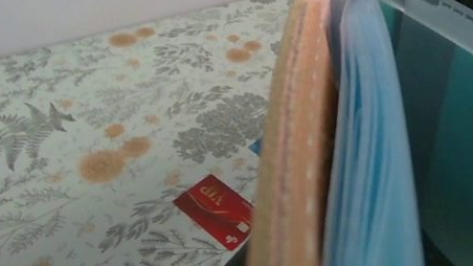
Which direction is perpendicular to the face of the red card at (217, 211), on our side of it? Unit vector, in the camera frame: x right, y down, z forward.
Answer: (0.07, -0.75, -0.66)
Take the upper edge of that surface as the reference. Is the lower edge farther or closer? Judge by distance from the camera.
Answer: Closer.
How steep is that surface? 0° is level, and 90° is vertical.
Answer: 0°.
